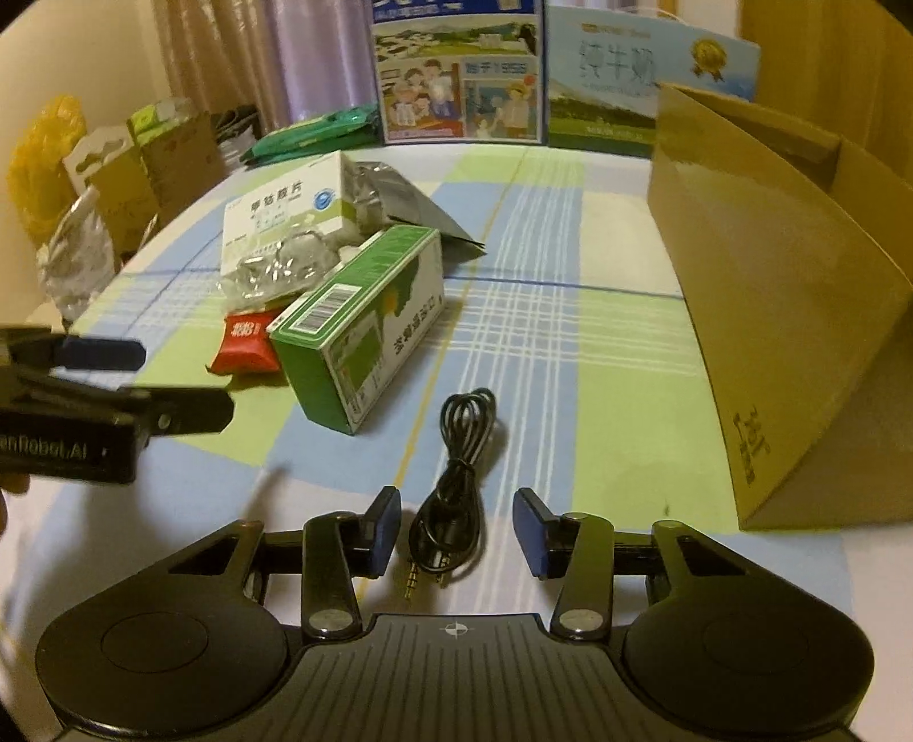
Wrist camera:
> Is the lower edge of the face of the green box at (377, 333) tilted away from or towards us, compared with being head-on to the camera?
away
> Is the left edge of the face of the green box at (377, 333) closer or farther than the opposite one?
closer
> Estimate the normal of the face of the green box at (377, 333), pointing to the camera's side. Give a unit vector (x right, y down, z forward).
x=0.91, y=0.18, z=-0.37
